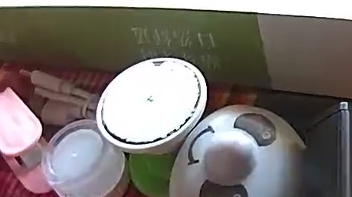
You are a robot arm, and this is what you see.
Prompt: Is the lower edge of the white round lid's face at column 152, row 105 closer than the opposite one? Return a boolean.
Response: true

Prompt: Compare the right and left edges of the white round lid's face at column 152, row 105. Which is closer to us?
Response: right

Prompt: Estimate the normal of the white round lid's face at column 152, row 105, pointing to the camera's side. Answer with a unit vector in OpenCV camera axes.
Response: x=-0.26, y=-0.64, z=-0.72

